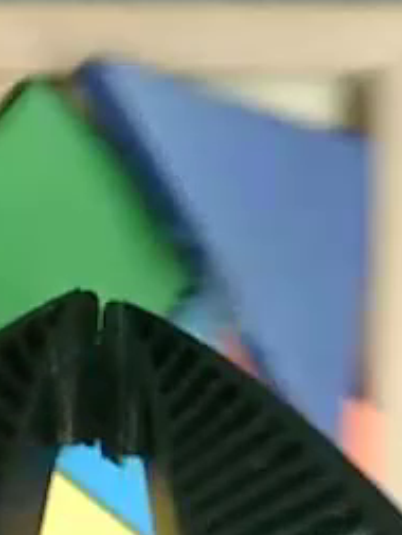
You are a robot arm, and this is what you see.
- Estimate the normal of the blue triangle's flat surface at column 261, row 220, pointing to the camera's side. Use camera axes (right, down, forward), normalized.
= x=0.39, y=0.13, z=-0.91
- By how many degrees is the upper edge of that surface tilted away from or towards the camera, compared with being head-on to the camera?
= 5° towards the camera
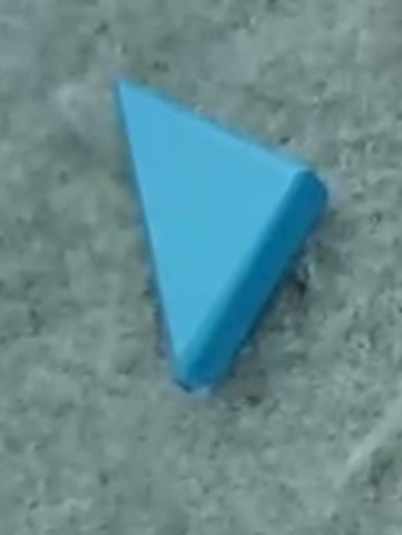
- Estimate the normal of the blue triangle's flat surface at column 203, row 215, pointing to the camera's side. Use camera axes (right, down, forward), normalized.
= x=-0.48, y=-0.39, z=-0.79
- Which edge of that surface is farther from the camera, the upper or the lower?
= The upper edge
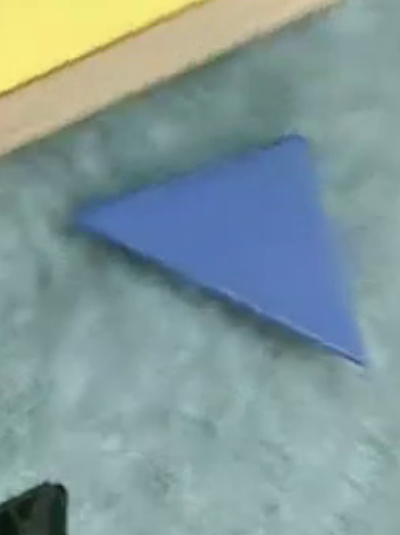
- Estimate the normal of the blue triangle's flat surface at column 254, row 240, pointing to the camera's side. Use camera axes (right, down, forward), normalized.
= x=0.18, y=0.00, z=-0.98
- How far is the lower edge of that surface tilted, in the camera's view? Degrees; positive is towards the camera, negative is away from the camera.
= 2
